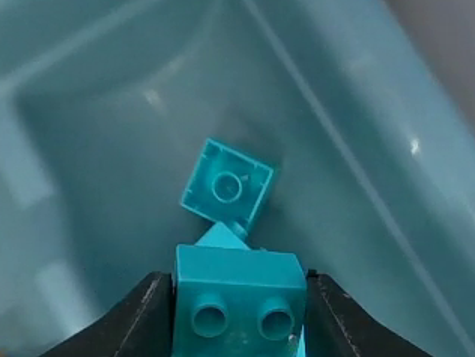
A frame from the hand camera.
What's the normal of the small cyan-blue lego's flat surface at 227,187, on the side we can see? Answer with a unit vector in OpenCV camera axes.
x=-0.14, y=-0.09, z=-0.99
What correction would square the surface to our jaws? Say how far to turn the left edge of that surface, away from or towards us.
turn it towards us by 7°
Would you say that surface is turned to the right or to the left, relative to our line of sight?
left
